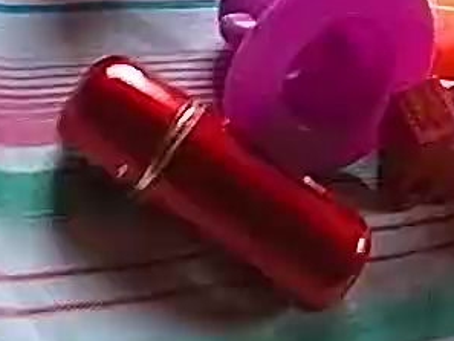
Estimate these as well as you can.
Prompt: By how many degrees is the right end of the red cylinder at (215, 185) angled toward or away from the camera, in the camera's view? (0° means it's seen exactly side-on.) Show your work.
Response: Ends: right (353, 288); left (76, 84)
Axis, left to right (right, down, forward): (0.81, 0.59, 0.07)
Result: Away from the camera by 4°.

